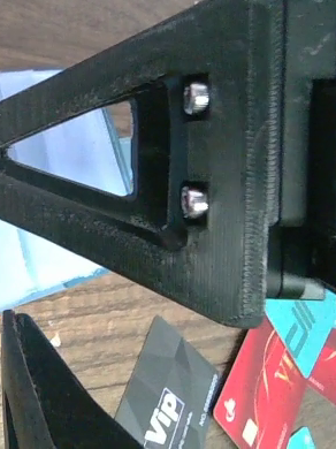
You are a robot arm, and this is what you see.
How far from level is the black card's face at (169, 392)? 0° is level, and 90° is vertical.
0 degrees.
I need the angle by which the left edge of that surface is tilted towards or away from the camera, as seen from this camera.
49 degrees towards.
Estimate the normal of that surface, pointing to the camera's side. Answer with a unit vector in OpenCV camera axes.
x=0.75, y=-0.17, z=-0.64
